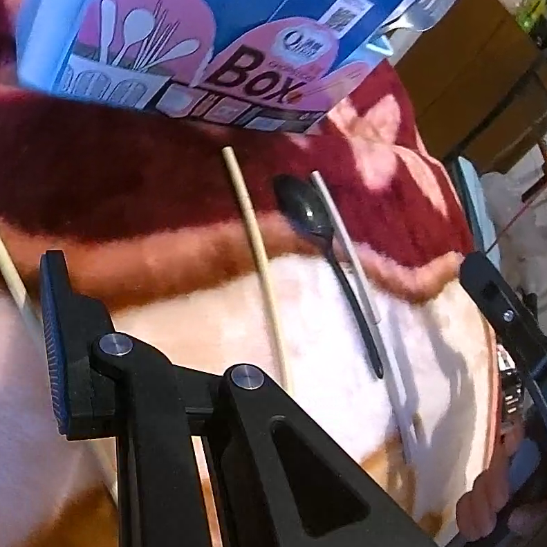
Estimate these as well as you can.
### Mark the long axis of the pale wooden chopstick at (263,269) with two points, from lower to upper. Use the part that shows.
(286,394) and (227,146)

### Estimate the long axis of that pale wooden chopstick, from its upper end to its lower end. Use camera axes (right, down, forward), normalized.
(0.28, 0.95, -0.13)

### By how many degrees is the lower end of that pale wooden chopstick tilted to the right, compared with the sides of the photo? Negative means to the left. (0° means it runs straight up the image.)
13

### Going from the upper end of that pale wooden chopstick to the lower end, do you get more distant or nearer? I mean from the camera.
Nearer.

